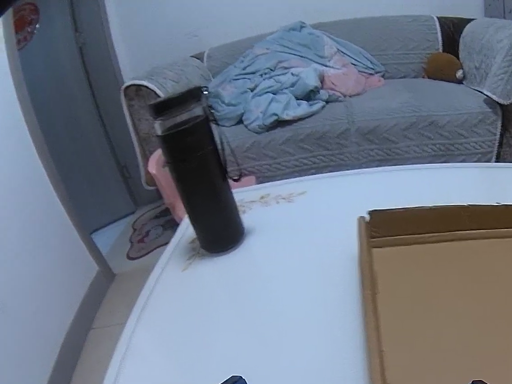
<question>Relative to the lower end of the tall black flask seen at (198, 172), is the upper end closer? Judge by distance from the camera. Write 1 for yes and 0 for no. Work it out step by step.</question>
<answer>Ends: upper (173, 93); lower (227, 250)
Axis, lower to upper (right, down, forward): x=-0.27, y=-0.88, z=-0.39
Result: 1</answer>
